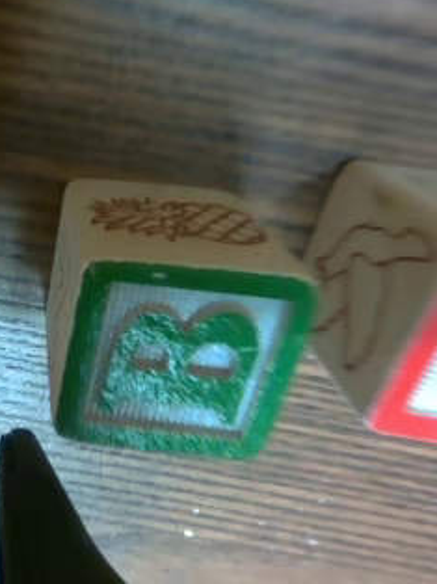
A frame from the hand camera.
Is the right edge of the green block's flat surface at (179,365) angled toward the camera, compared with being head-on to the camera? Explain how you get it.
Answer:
Normal (right, down, forward): x=0.24, y=0.44, z=-0.86
Result: No
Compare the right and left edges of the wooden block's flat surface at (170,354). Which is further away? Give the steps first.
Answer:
Normal (right, down, forward): x=0.24, y=0.44, z=-0.87
Result: Right
